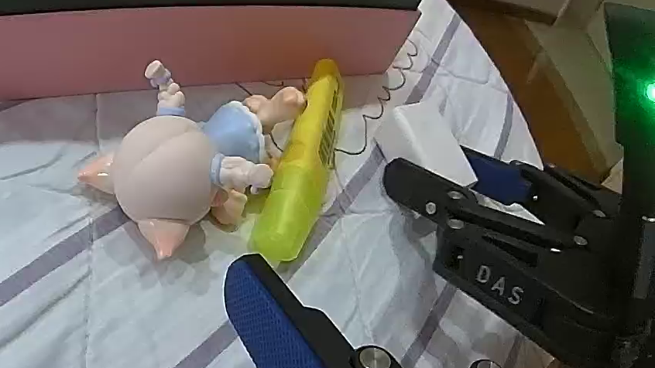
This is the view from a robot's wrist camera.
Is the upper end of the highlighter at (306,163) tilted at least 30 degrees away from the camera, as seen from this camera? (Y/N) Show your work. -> Ends: upper (332,60); lower (270,265)
Axis, lower to upper (right, down, forward): (0.21, -0.77, 0.60)
Result: Y
